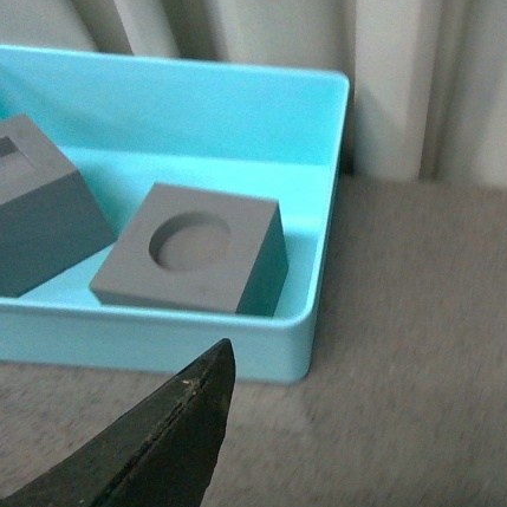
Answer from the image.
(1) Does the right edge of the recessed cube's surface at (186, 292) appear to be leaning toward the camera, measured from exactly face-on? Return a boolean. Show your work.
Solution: Normal (right, down, forward): (-0.14, -0.61, -0.78)
Result: true
